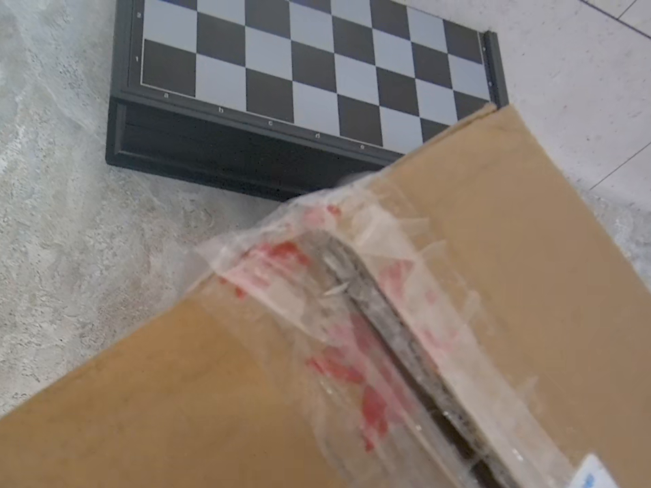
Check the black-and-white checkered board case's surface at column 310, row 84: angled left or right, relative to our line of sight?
Right.
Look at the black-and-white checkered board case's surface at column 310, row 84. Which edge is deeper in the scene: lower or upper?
Upper.
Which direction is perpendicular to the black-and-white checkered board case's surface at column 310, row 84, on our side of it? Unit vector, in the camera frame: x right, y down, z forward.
[0.47, -0.53, -0.70]
